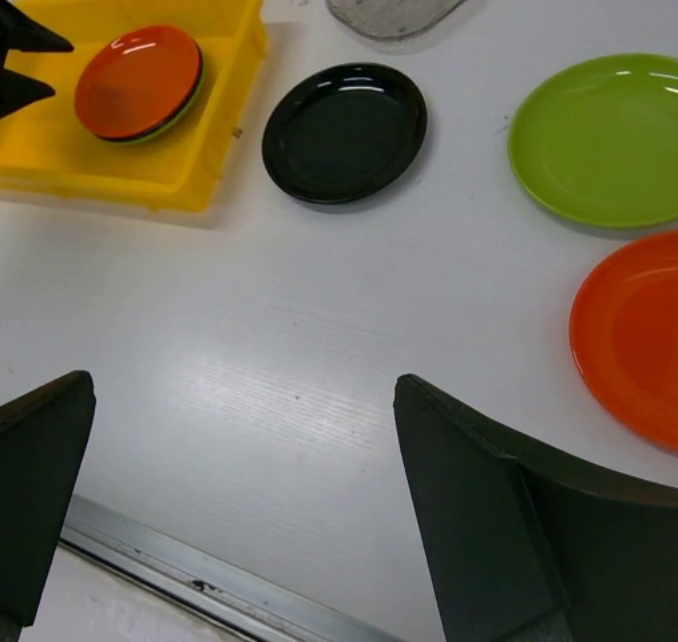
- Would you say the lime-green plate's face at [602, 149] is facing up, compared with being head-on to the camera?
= yes
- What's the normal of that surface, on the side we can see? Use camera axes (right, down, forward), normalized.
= (-0.21, -0.31, -0.93)
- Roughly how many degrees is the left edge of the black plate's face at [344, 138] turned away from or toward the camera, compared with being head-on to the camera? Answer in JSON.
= {"direction": "away", "degrees": 15}
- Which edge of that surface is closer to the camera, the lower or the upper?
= lower
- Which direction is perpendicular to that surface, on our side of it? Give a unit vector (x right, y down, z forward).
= (-0.21, -0.32, -0.93)
